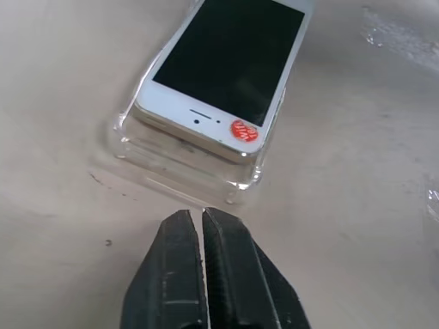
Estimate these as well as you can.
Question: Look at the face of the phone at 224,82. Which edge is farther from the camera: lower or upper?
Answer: upper

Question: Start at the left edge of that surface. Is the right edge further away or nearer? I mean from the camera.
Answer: further away

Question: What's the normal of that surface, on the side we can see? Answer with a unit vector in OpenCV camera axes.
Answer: x=0.26, y=-0.53, z=-0.81

